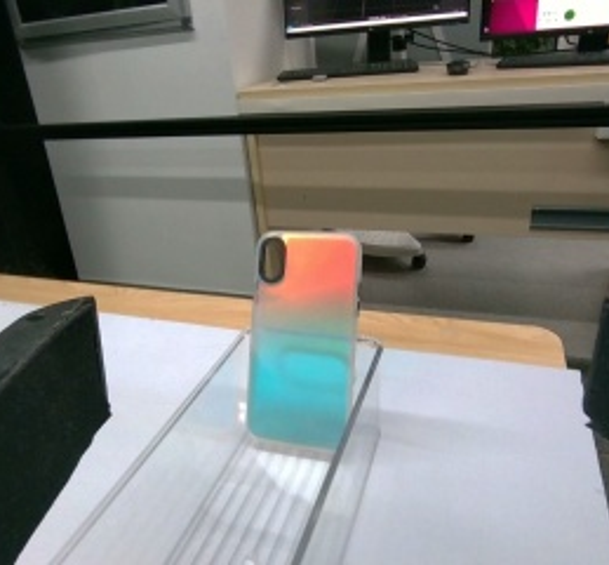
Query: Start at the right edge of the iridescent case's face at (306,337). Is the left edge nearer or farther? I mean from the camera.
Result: farther
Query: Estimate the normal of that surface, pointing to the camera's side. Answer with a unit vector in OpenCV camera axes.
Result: [-0.28, 0.00, -0.96]
